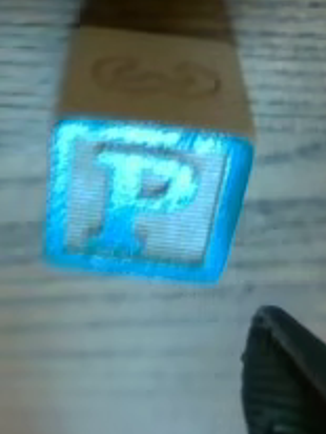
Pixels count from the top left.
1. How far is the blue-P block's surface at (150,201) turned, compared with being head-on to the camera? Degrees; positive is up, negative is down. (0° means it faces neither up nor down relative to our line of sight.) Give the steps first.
Normal (right, down, forward): x=-0.01, y=0.63, z=-0.78
Result: -38
